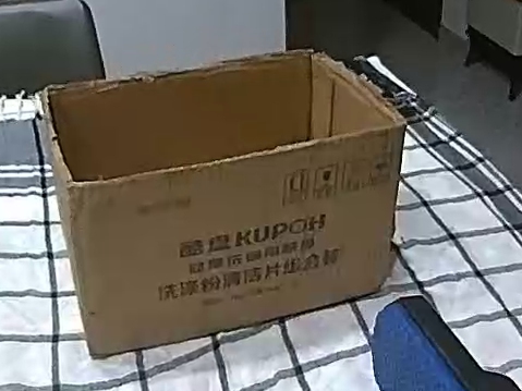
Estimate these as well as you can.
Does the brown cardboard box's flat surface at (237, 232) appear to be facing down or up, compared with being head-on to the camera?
Down.
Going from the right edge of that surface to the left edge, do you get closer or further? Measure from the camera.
Closer.
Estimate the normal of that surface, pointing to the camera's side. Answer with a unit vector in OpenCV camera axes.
(0.35, 0.54, -0.76)
